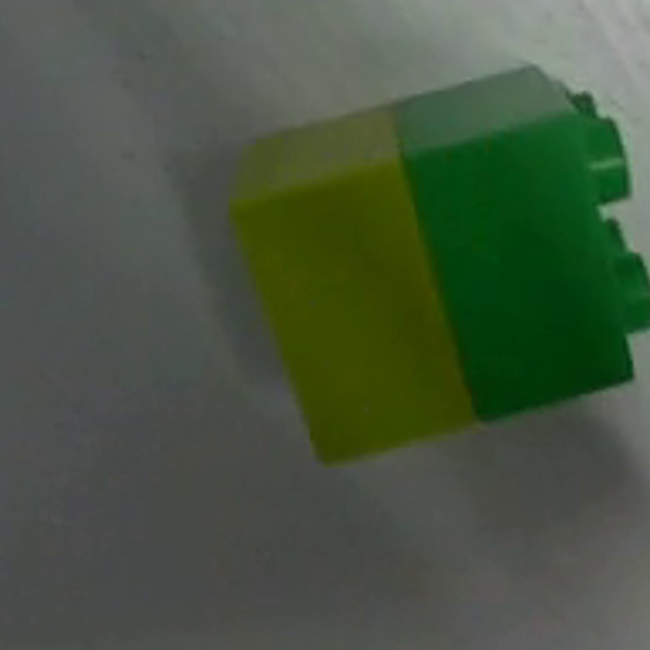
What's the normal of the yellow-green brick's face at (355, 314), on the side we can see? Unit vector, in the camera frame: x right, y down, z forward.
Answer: [-0.05, 0.33, -0.94]
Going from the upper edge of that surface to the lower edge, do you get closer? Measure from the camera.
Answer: no
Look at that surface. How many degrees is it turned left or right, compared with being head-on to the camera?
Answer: left by 2°
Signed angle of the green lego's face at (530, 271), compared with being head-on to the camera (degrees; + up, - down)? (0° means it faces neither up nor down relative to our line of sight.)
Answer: -16
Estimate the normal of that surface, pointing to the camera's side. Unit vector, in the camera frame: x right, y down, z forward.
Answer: [-0.03, 0.32, -0.95]
